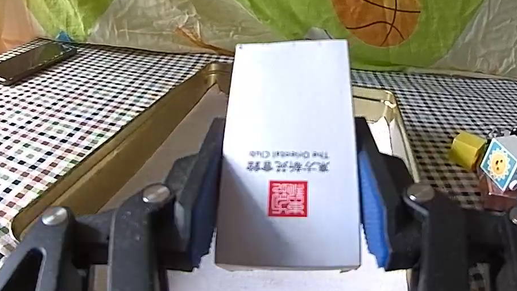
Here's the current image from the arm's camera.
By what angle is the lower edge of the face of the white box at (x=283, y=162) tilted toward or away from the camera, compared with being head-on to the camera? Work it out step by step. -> Normal (right, down, forward): [-0.12, -0.35, -0.93]
Result: Toward the camera by 18°
